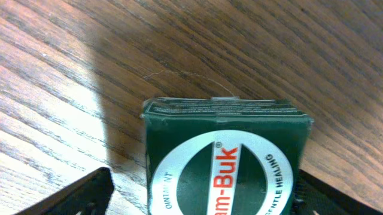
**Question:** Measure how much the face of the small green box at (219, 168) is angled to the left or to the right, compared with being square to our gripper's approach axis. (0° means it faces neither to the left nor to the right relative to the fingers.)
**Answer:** To the right by 2 degrees

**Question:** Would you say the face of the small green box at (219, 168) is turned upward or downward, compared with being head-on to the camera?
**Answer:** Downward

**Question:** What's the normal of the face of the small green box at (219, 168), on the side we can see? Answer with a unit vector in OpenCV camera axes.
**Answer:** (0.02, 0.32, -0.95)

